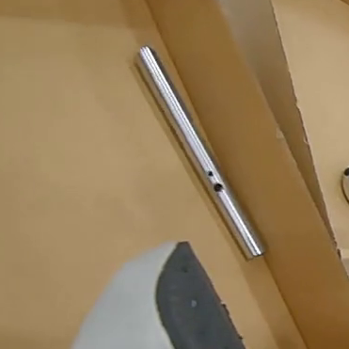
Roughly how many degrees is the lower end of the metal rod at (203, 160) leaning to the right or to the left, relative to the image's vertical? right by 29°
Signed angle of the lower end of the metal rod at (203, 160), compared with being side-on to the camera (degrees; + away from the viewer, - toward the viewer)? -18
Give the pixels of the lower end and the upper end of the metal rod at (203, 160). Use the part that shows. (256, 257) and (142, 47)
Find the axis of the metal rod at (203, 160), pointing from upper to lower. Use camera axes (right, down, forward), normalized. [0.41, 0.86, -0.30]
